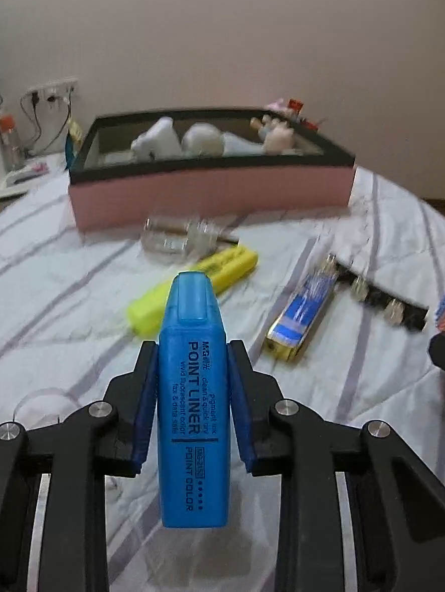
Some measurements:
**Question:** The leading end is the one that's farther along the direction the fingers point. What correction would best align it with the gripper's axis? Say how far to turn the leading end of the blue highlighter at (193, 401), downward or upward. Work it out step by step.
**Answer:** Ends: upper (191, 271); lower (195, 529)
Axis, lower to upper (right, down, forward): x=-0.07, y=-0.87, z=0.49
Fingers: x=-0.11, y=-0.34, z=0.93
Result: Turn it down by 40°

